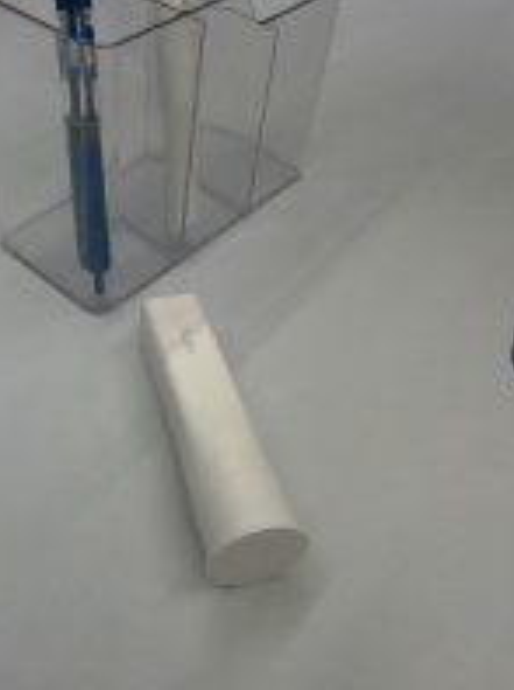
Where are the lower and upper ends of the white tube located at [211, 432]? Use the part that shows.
[267, 579] and [159, 296]
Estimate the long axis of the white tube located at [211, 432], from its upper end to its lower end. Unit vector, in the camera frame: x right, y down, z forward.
(0.34, 0.68, -0.65)
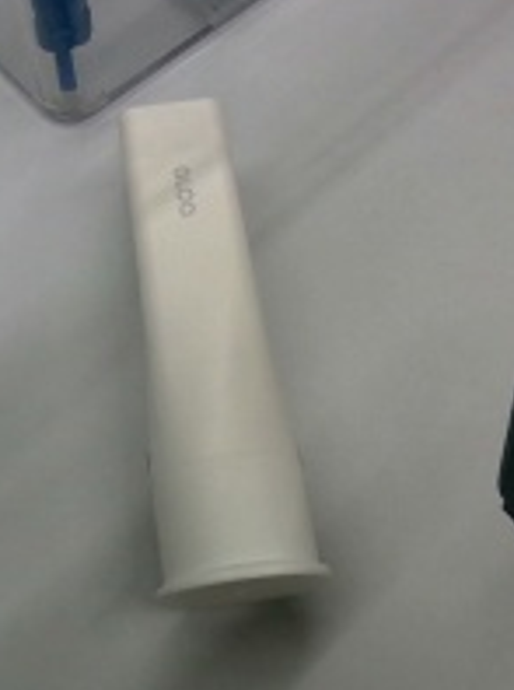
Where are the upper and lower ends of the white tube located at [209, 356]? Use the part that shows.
[170, 103] and [247, 601]
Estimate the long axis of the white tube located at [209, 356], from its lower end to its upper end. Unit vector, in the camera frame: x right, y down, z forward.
(-0.16, -0.88, 0.45)
